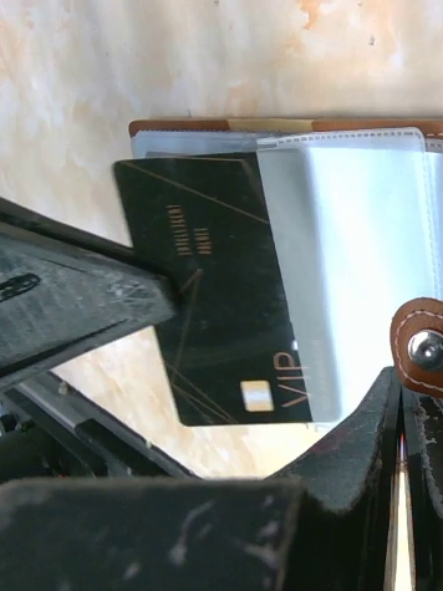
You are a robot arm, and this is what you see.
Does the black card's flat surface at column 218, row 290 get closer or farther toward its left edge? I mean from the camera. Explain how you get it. Normal (right, down, forward): (-0.43, 0.35, -0.83)
Result: farther
